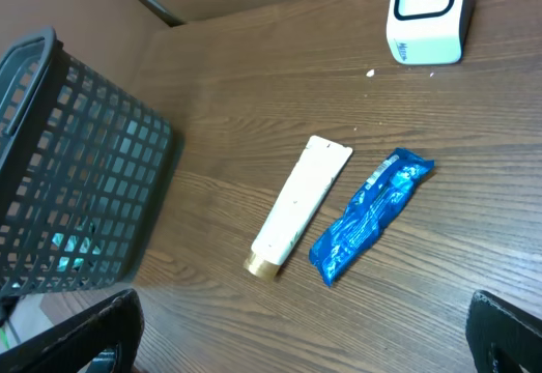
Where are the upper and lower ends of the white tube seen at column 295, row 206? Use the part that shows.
column 334, row 138 and column 255, row 275
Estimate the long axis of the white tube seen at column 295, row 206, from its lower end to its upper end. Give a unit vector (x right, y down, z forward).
[0.51, -0.85, 0.12]
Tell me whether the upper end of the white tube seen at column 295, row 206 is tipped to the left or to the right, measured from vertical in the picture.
to the right
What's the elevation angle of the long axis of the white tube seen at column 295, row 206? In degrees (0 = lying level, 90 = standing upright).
9°
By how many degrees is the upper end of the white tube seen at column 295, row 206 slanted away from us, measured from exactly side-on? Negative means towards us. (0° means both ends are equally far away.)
7
